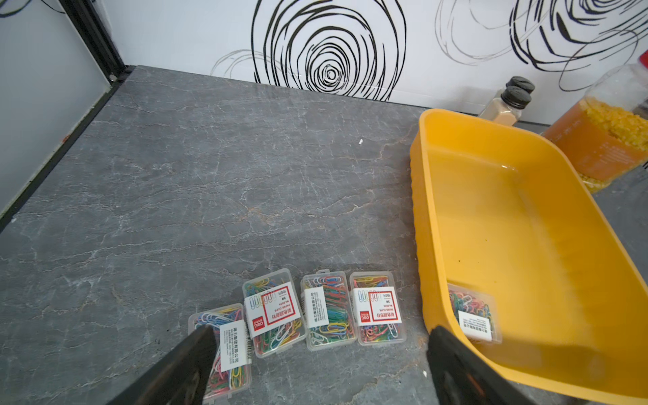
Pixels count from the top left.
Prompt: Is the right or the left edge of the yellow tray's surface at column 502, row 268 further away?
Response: The right edge

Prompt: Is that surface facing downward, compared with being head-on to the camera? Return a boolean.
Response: False

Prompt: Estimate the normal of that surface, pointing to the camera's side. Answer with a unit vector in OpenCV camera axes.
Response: x=0.15, y=-0.54, z=-0.83

